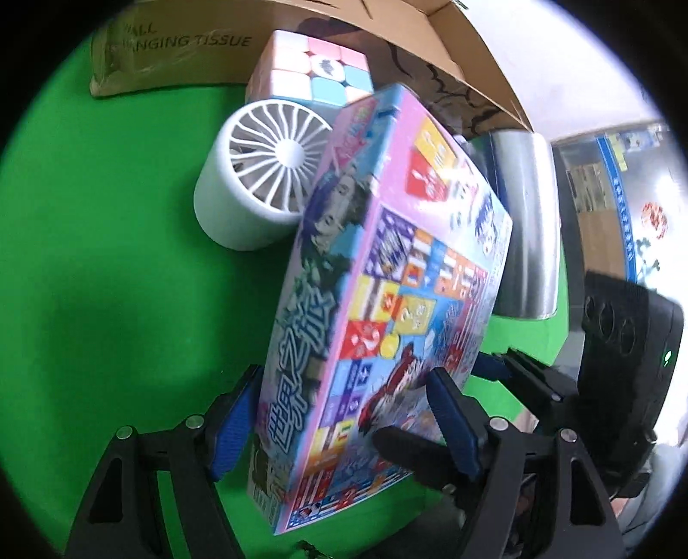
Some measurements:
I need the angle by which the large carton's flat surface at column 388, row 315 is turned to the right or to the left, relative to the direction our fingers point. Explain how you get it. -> Normal (right, down, forward): x=0.61, y=0.23, z=-0.76
Fingers: x=-0.01, y=-0.20, z=0.98
Result: 37° right
